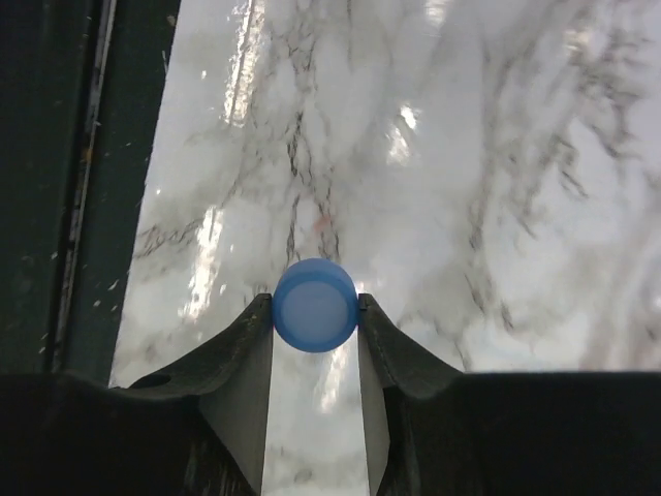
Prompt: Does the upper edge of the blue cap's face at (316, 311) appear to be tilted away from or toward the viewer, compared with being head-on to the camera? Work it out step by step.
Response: Normal (right, down, forward): x=0.01, y=0.15, z=-0.99
Result: Toward

